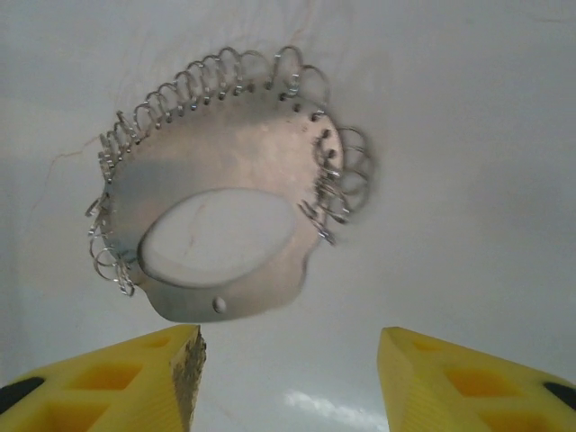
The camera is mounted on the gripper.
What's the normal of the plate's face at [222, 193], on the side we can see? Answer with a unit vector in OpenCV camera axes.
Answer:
(-0.51, 0.04, -0.86)
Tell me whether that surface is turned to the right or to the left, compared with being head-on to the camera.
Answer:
Left
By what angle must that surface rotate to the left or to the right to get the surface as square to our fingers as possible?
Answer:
Turn it 33° right
